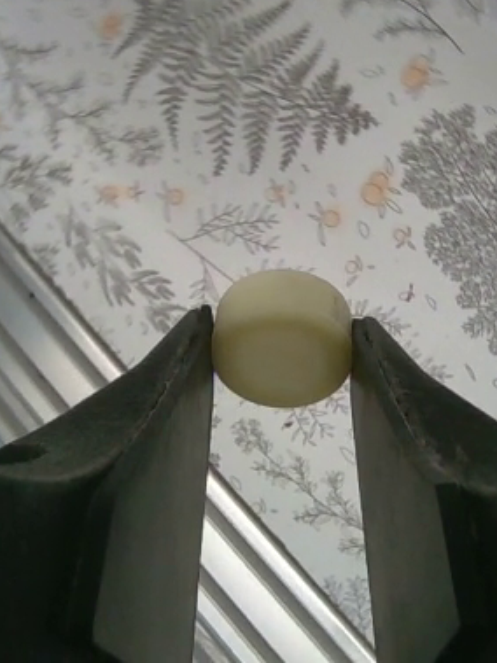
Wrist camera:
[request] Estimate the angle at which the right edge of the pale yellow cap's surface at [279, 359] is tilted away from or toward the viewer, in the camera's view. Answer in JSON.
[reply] {"direction": "toward", "degrees": 1}
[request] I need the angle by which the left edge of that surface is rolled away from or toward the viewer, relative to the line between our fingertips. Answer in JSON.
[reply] {"direction": "none", "degrees": 0}
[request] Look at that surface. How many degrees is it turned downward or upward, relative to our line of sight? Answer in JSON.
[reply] {"direction": "down", "degrees": 39}
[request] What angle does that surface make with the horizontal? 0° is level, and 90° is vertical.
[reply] 37 deg
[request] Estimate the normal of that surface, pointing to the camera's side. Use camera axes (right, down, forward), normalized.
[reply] (-0.05, 0.60, -0.80)
